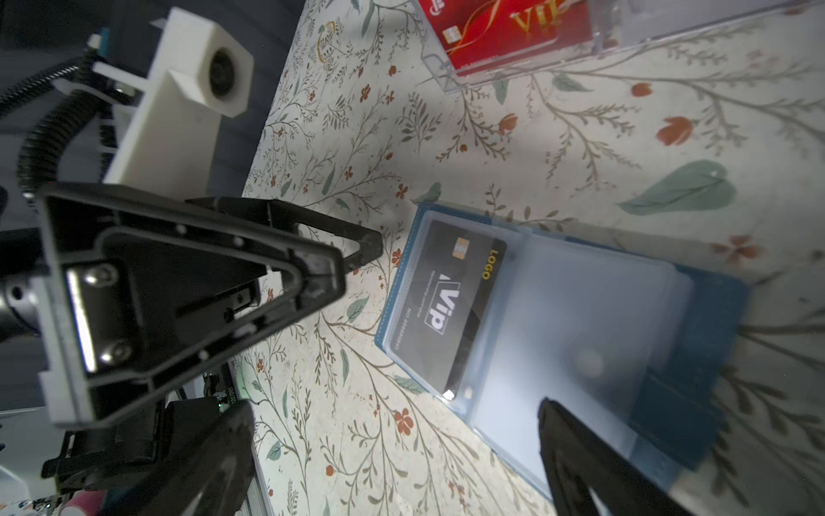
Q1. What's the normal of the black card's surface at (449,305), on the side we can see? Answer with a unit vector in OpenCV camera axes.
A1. (-0.67, -0.17, -0.73)

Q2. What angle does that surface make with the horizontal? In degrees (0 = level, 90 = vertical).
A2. 1 deg

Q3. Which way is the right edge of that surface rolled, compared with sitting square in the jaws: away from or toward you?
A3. toward

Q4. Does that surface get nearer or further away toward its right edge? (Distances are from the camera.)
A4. nearer

